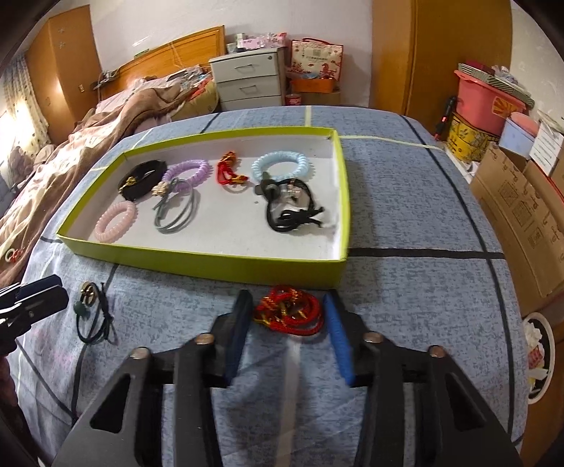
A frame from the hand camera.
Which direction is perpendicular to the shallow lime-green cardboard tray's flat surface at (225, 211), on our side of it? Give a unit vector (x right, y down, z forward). (-0.09, -0.58, -0.81)
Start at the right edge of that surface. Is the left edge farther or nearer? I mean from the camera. Farther
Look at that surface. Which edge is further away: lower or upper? Upper
